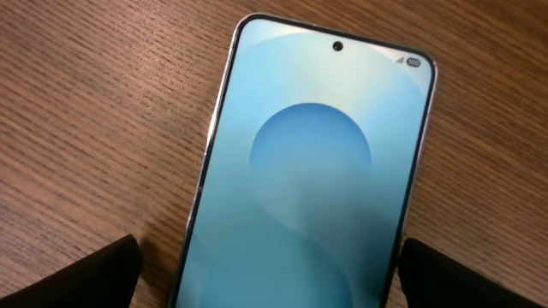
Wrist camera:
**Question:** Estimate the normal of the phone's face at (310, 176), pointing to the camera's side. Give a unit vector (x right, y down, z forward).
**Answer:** x=-0.01, y=-0.04, z=-1.00

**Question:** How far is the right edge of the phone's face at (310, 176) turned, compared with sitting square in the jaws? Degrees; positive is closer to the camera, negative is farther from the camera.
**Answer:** 1

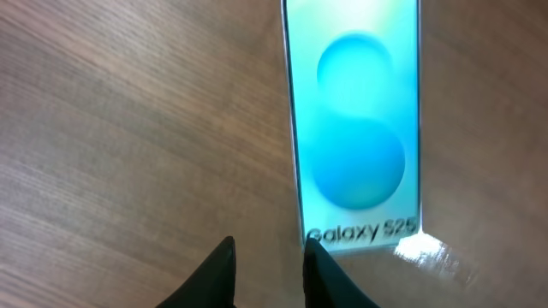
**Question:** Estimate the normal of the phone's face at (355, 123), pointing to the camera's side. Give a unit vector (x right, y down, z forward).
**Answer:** x=0.04, y=0.15, z=-0.99

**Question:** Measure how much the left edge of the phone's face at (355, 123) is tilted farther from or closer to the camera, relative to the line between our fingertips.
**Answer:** closer to the camera by 3 deg

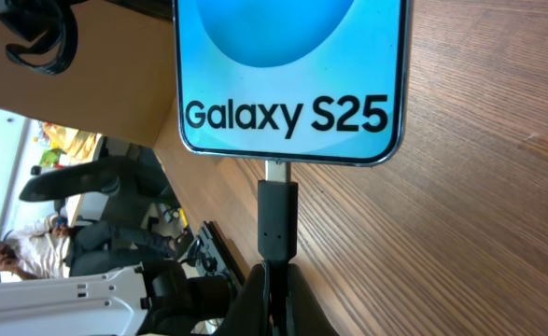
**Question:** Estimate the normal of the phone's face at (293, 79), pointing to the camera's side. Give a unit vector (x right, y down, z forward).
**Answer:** x=-0.42, y=0.13, z=-0.90

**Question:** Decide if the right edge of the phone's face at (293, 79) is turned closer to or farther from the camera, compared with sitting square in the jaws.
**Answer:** closer to the camera

